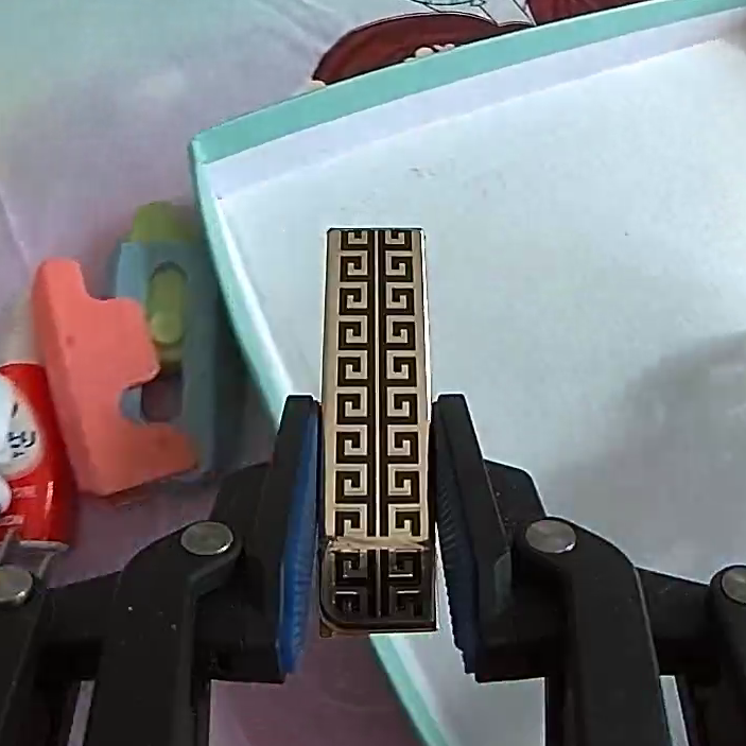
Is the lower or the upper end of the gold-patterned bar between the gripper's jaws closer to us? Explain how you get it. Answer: Ends: upper x=373, y=227; lower x=377, y=634
Axis, lower to upper (right, down, forward): (-0.01, -0.93, 0.36)
Result: the lower end
